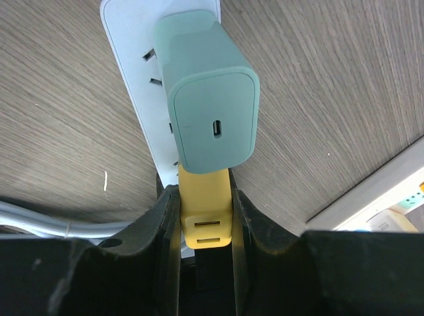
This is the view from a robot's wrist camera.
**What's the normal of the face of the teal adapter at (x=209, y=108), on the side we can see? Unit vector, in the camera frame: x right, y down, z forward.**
x=0.15, y=0.61, z=-0.78

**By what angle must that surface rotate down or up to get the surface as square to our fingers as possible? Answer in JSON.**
{"turn": "down", "degrees": 11}

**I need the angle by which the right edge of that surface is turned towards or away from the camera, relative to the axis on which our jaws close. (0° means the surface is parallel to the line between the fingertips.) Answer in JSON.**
{"direction": "away", "degrees": 8}

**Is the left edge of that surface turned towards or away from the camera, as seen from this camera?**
towards

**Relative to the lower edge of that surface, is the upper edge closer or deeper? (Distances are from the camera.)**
closer

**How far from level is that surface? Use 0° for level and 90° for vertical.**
7°

